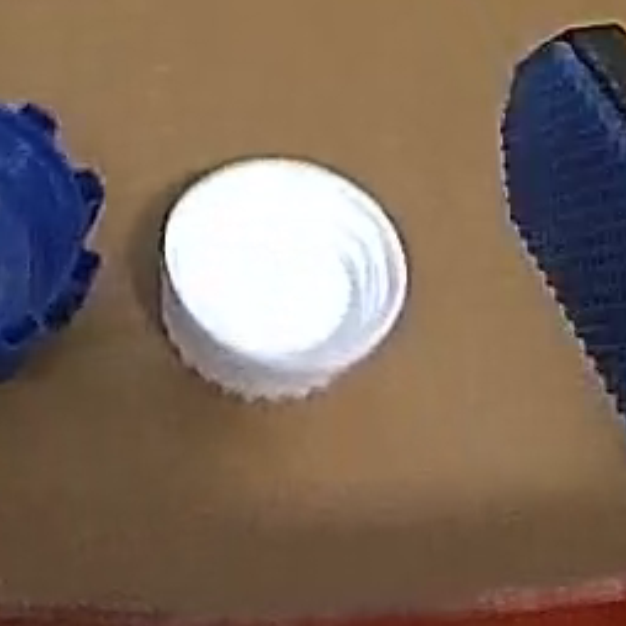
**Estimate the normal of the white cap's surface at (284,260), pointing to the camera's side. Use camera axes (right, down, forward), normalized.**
[0.33, -0.39, -0.86]

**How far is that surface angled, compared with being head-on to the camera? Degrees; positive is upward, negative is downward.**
26

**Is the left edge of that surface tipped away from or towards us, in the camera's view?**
towards us

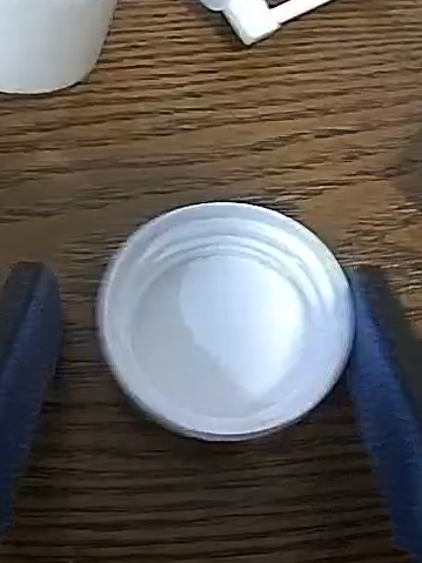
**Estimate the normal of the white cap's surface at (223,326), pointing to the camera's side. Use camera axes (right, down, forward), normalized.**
[0.03, -0.27, -0.96]

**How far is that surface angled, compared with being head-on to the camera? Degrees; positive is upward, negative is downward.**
12

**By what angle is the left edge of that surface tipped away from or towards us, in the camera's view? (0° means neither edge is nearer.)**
towards us by 3°

